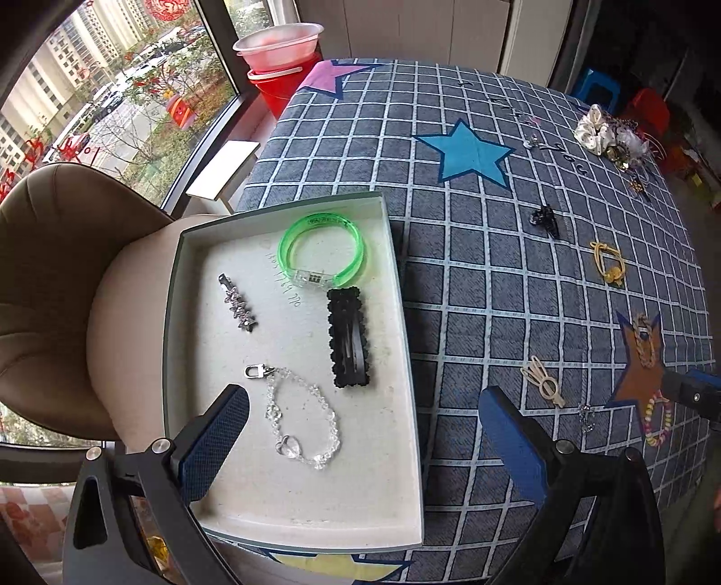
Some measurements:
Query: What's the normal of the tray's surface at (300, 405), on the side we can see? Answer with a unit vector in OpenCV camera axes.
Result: x=-0.08, y=-0.34, z=-0.94
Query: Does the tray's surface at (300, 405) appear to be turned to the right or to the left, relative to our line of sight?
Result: To the left.
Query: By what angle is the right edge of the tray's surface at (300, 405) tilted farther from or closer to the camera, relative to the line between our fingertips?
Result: 5° closer to the camera.
